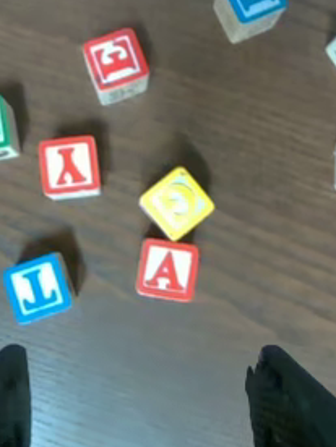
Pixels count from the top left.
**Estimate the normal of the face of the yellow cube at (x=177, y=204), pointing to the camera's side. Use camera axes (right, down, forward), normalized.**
(0.09, -0.01, -1.00)

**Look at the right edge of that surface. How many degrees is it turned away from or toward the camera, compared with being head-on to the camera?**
6 degrees away

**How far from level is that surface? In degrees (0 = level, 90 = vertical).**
2 degrees

